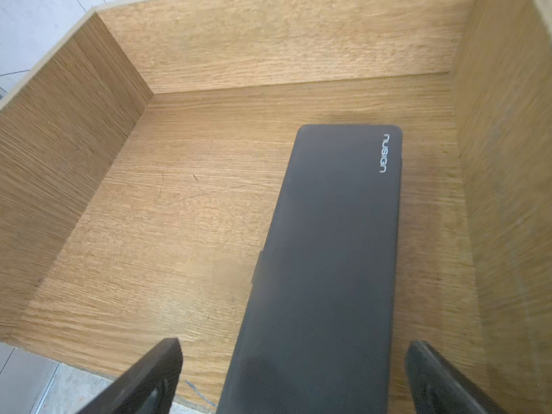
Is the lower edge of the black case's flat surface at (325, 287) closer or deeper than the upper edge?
closer

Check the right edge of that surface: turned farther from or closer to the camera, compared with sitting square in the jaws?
closer to the camera

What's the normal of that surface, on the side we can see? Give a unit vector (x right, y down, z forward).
[-0.28, -0.48, -0.83]

